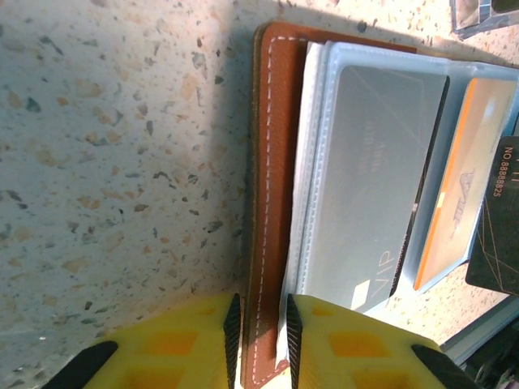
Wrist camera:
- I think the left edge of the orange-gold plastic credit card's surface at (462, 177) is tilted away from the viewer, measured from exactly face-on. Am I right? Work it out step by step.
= Normal (right, down, forward): (0.59, 0.32, -0.74)
Result: nope
